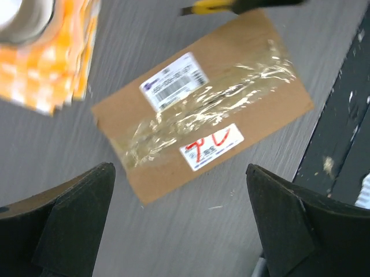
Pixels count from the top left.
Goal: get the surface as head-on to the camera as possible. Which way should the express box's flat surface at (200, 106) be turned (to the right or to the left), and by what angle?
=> turn it 1° to the right
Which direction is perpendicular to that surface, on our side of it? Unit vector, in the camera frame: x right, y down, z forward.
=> [-0.08, 0.05, -1.00]
